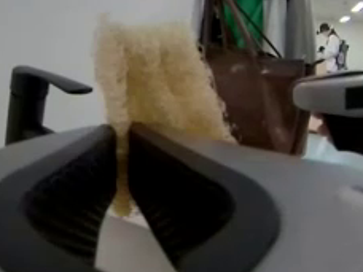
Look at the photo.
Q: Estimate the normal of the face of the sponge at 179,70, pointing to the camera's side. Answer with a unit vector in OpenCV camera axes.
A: x=0.52, y=0.14, z=-0.84
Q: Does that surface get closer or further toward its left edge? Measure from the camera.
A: closer
